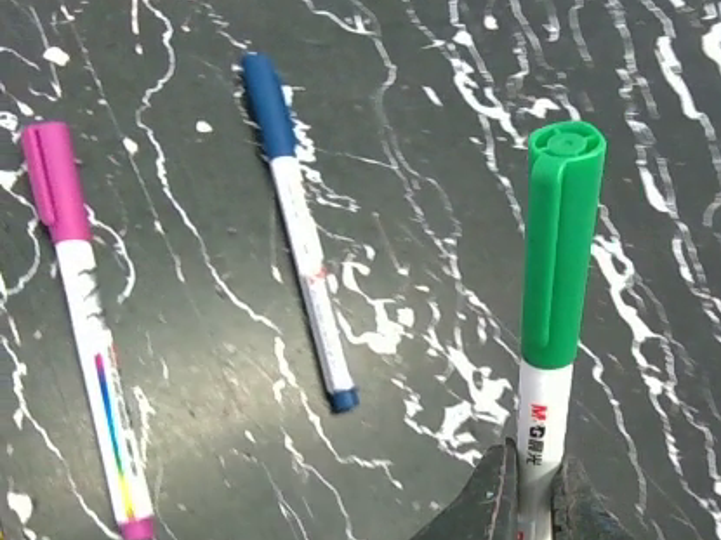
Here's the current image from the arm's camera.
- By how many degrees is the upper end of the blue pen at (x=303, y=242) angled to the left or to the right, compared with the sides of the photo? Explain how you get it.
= Ends: upper (x=256, y=53); lower (x=346, y=410)
Result: Left by 14°
